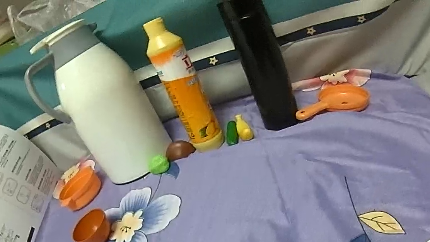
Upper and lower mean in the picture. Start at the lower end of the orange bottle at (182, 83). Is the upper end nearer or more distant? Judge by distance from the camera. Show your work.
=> Ends: upper (151, 20); lower (213, 149)
Axis, lower to upper (right, down, forward): [-0.36, -0.86, -0.35]
Result: Nearer
